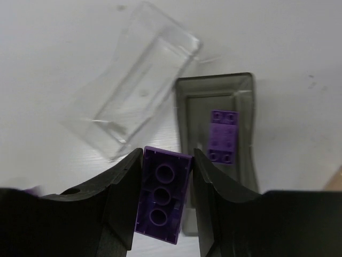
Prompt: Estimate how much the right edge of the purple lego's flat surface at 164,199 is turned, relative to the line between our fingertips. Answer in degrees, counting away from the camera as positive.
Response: -7

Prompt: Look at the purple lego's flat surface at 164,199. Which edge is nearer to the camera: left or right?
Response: Right.

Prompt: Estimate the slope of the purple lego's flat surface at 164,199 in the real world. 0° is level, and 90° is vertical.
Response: 3°.

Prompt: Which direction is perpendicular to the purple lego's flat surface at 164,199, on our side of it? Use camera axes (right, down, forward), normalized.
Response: (-0.15, 0.02, -0.99)

